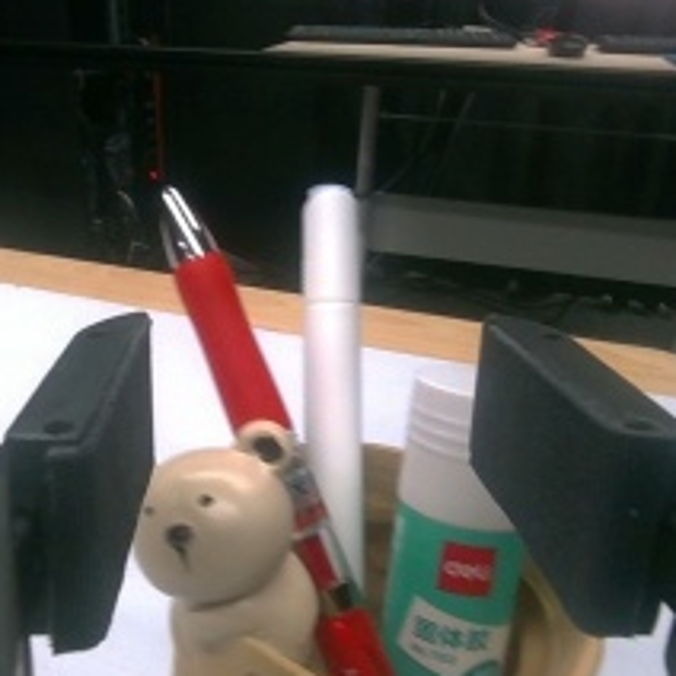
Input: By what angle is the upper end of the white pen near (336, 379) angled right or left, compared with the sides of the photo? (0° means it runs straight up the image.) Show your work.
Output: Ends: upper (328, 185); lower (343, 581)
Result: 2° left
